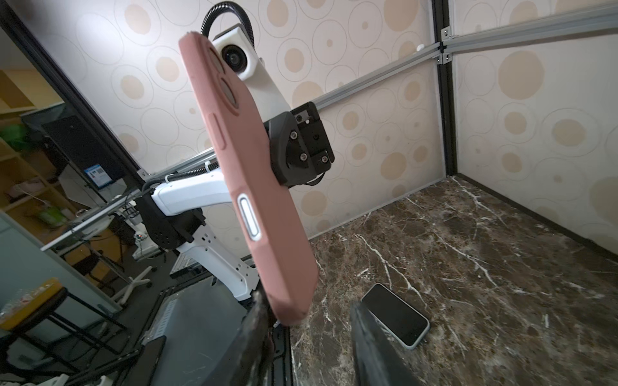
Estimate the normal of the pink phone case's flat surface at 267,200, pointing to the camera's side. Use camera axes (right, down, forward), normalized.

[0.90, -0.40, -0.16]

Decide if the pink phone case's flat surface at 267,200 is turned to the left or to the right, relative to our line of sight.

right

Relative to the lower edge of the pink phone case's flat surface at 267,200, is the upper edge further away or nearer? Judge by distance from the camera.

further away

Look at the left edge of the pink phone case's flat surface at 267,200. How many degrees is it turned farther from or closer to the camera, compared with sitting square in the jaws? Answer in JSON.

{"direction": "closer", "degrees": 65}

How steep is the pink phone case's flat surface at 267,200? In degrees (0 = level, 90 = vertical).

86 deg

